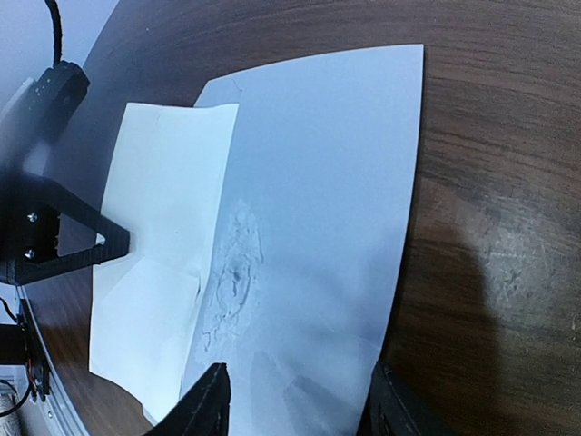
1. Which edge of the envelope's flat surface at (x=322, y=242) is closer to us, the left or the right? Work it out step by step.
Normal (right, down, forward): (-0.51, -0.19, -0.84)
Result: right
